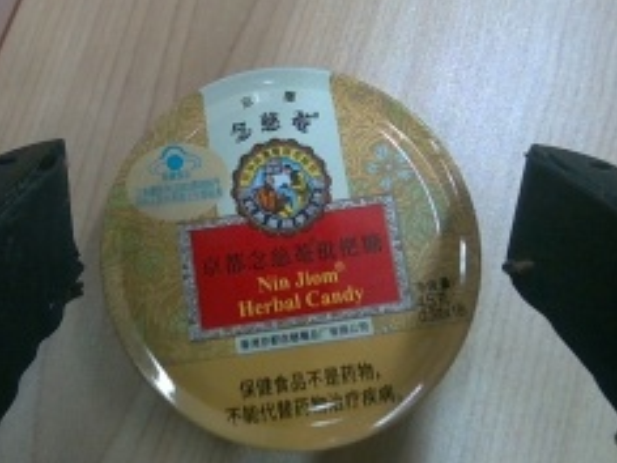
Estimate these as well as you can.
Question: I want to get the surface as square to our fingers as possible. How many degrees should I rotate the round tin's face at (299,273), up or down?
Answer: turn it 29 deg down

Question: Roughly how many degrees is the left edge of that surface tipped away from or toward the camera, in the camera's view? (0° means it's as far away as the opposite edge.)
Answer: 5 deg toward the camera

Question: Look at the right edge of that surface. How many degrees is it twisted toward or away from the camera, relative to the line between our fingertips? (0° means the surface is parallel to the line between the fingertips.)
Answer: 1 deg toward the camera

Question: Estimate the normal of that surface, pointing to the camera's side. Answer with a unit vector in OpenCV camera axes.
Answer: x=0.10, y=-0.07, z=-0.99

